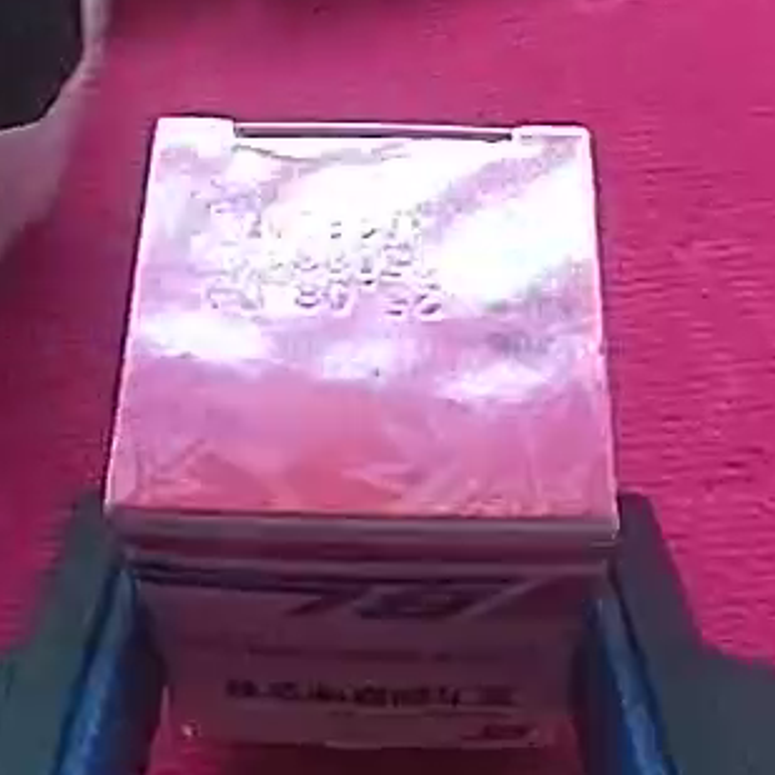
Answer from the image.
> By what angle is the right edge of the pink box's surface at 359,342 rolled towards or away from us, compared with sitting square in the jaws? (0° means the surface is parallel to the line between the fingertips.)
3° towards us
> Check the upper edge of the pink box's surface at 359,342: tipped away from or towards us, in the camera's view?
away from us
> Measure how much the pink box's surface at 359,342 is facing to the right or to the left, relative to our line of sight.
3° to the left
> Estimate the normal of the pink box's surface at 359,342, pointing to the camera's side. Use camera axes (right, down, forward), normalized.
(-0.04, -0.43, -0.90)
